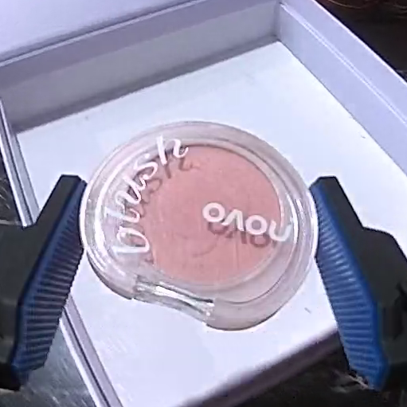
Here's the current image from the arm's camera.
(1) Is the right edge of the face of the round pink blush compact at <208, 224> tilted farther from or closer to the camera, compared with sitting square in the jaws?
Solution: farther
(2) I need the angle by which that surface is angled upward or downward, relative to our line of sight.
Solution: up by 20 degrees
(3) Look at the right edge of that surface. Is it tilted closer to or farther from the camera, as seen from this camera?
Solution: farther
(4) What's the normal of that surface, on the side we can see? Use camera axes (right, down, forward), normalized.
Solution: [0.18, -0.38, -0.91]
